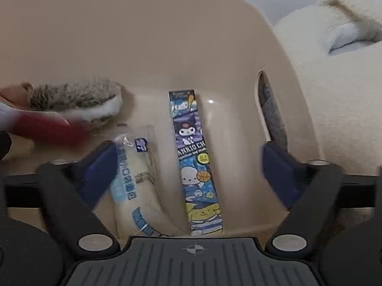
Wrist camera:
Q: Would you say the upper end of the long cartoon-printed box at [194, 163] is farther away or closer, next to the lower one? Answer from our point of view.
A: farther away
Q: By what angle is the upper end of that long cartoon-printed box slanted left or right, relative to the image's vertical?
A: left by 10°
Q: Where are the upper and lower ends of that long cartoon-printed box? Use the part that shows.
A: [181, 89] and [208, 236]
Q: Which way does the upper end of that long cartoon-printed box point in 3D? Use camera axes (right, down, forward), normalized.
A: x=-0.14, y=-0.80, z=0.58
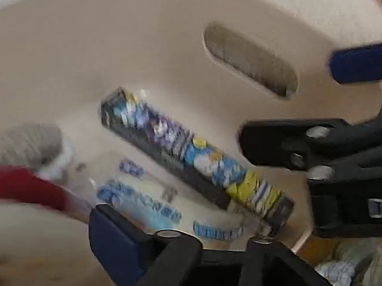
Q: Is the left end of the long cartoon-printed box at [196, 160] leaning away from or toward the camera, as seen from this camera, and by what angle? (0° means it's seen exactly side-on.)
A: away by 19°
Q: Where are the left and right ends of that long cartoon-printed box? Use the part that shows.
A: [103, 100] and [285, 222]
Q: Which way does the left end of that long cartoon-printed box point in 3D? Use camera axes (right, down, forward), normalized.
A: x=-0.80, y=-0.50, z=0.33
